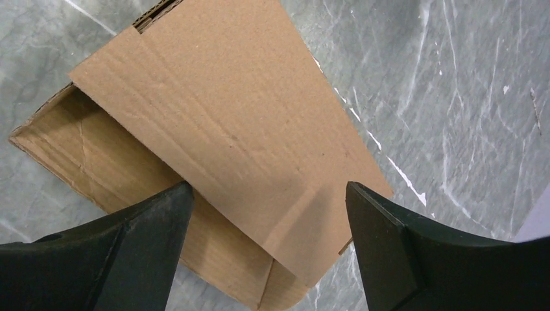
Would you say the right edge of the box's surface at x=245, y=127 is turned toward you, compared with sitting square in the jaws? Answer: Nope
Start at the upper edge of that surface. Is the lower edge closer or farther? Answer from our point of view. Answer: Farther
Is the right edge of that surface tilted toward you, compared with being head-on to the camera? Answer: Nope
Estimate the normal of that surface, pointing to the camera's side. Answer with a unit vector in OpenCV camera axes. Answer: (0.46, 0.24, -0.85)
